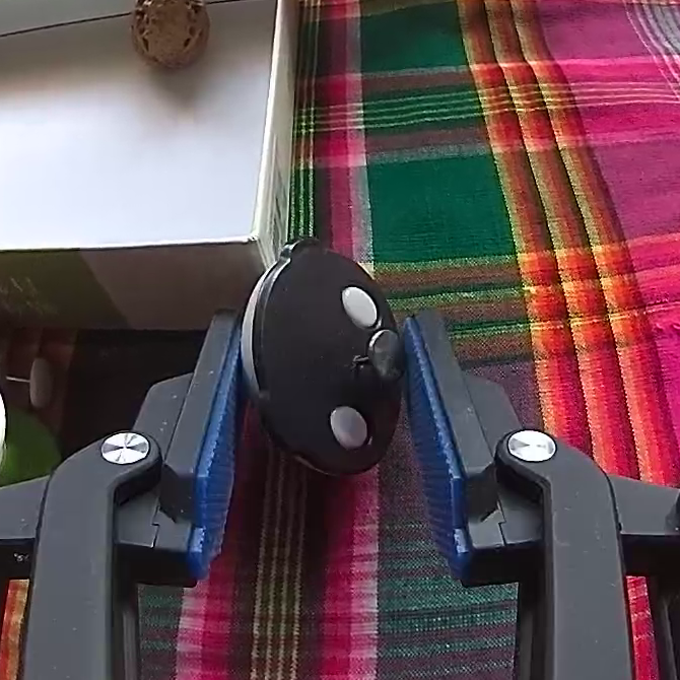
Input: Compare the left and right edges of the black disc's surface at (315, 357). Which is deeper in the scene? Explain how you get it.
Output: Normal (right, down, forward): [0.60, -0.24, -0.76]
Result: right
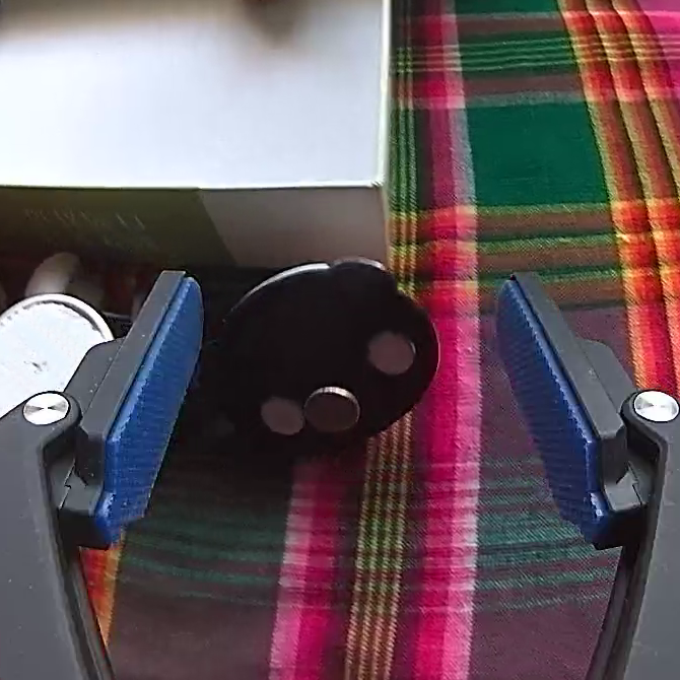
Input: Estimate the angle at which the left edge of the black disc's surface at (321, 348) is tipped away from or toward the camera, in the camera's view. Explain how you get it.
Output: Normal (right, down, forward): [-0.01, 0.41, -0.91]
Result: 2 deg away
